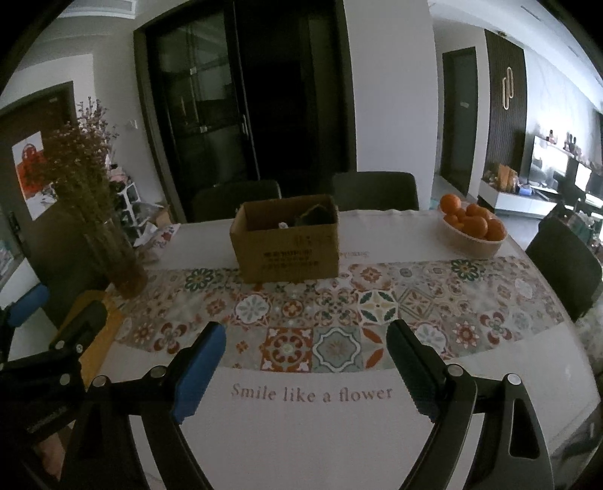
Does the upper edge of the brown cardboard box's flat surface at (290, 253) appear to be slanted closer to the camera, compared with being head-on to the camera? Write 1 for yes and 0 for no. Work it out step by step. Normal (right, down, forward): [-0.02, 0.60, -0.80]
Result: 1
